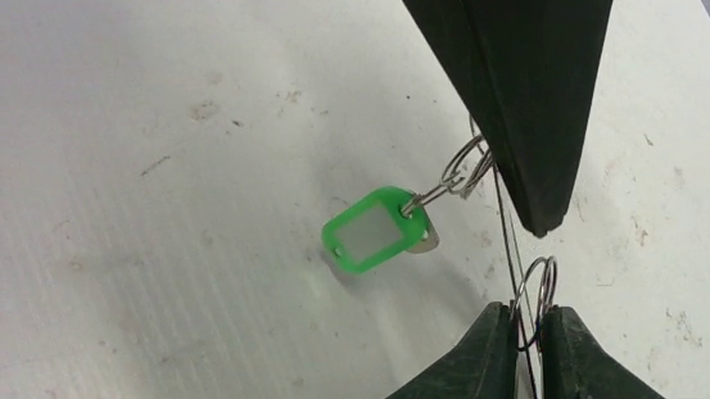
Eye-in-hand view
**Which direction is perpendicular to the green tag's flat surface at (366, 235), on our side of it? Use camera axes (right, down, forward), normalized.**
[-0.55, 0.43, -0.72]

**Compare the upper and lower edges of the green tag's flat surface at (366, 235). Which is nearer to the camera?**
Upper.

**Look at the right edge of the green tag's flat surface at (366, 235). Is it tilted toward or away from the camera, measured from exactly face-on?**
Toward.

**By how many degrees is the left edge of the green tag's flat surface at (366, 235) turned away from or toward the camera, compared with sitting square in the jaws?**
18° away.

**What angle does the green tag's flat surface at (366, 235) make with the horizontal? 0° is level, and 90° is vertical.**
82°.

